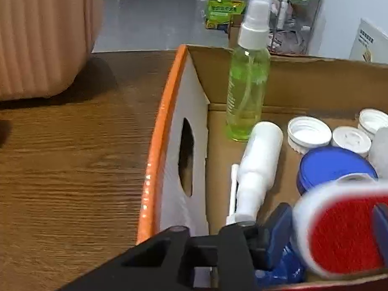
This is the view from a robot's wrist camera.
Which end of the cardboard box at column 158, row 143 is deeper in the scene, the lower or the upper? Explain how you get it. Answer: Ends: upper column 184, row 44; lower column 145, row 244
Axis, lower to upper (right, down, forward): x=0.05, y=-0.65, z=0.76
Result: upper
